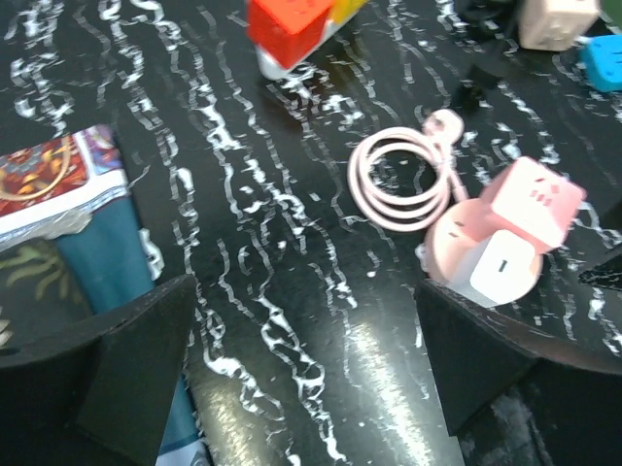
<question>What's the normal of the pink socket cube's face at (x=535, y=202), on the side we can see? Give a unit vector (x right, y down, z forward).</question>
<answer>[0.04, -0.31, -0.95]</answer>
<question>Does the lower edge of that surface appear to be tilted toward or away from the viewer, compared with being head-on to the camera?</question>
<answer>Toward.</answer>
